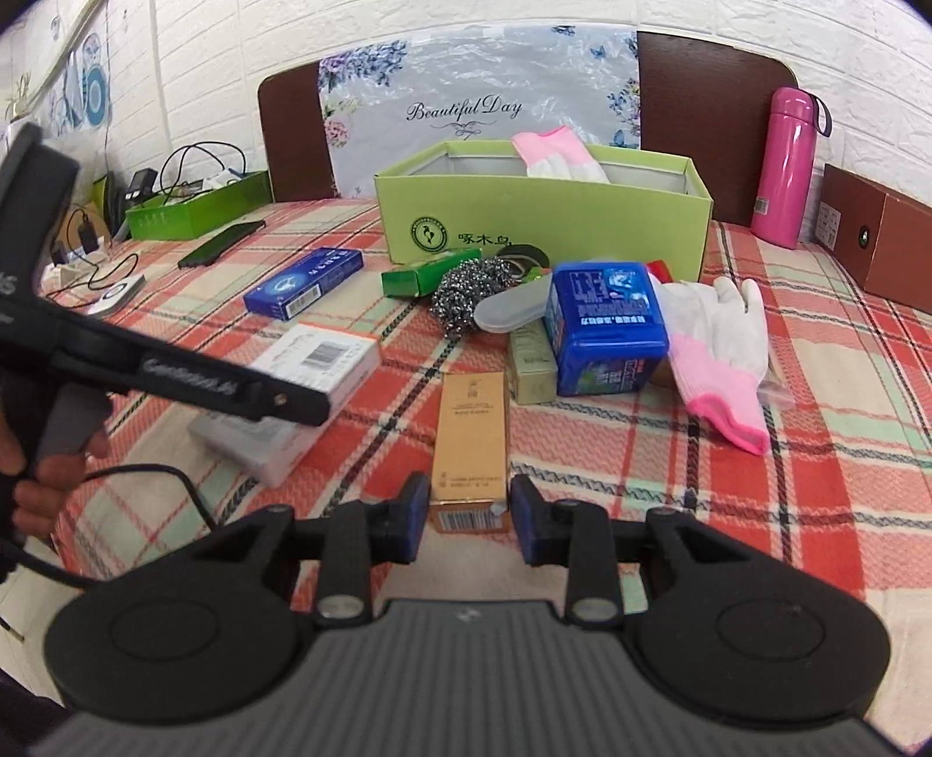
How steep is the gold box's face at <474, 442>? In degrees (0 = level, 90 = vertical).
1°
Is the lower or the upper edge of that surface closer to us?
The lower edge
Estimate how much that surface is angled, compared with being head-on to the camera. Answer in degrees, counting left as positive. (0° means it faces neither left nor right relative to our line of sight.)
6
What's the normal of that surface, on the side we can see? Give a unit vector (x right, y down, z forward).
[-0.09, -0.79, -0.61]
